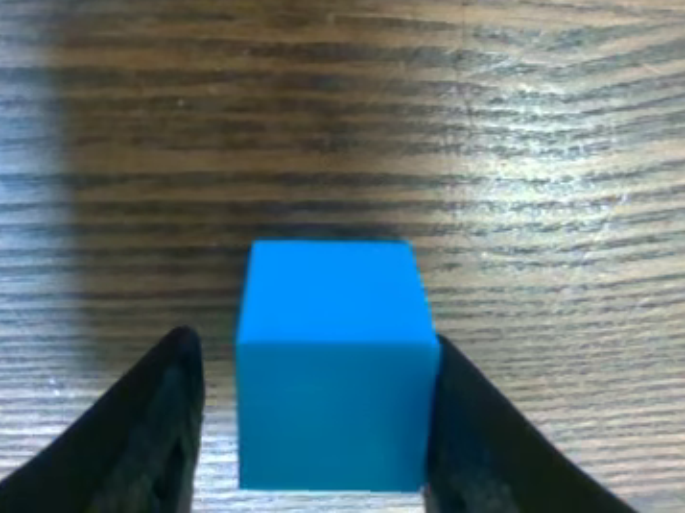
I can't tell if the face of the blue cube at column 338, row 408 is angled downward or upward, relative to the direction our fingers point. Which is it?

upward

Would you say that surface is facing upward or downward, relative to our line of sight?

downward

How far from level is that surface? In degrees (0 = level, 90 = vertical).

5 deg

